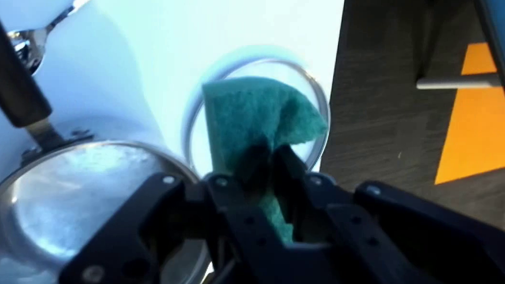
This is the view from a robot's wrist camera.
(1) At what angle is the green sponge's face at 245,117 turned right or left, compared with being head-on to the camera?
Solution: Right by 9°
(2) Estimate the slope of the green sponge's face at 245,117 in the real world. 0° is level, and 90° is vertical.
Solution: 33°
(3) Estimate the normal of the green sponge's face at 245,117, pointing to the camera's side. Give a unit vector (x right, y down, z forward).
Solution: (0.17, -0.07, -0.98)
